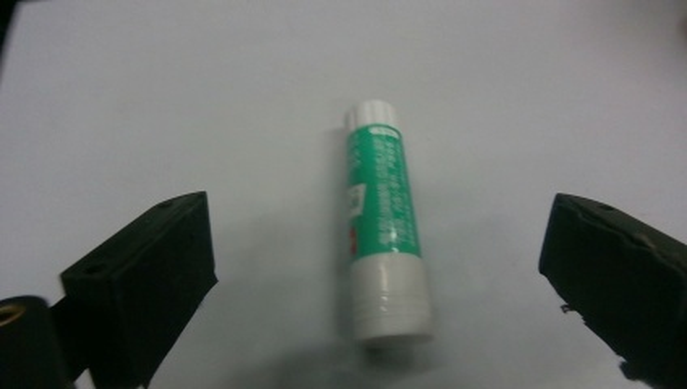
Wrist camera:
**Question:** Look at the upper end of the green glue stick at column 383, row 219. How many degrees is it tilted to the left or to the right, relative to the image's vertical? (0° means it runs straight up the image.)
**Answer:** left by 8°

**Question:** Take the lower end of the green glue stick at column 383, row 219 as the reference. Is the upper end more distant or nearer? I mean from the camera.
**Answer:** more distant

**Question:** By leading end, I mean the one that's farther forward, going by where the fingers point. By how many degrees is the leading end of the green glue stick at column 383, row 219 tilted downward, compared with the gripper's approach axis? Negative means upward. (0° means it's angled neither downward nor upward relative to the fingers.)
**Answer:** -41

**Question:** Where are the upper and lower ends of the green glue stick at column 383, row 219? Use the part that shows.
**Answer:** column 367, row 101 and column 400, row 344

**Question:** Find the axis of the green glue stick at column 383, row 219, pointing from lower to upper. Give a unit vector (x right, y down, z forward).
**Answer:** (-0.06, -0.85, 0.52)

